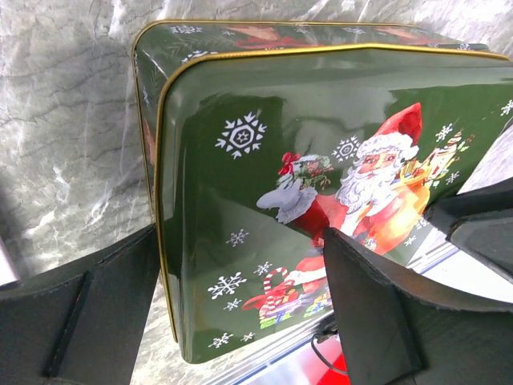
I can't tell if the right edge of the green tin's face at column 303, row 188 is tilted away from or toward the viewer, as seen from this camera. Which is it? away
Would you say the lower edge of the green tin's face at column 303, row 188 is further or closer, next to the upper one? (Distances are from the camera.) further
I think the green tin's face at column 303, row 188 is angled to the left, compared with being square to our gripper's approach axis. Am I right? no
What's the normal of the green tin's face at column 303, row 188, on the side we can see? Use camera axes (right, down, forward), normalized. (0.42, 0.60, -0.68)
